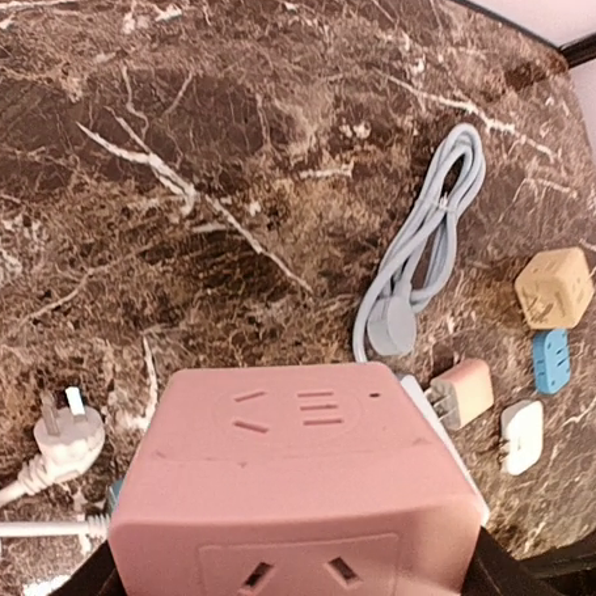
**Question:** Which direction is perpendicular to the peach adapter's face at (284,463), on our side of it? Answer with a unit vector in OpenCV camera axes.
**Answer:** [-0.01, -0.97, -0.25]

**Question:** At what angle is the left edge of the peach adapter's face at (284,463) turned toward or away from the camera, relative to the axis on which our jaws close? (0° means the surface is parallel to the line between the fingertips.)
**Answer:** 0°

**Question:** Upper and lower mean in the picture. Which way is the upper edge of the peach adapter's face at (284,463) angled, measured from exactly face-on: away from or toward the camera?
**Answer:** away

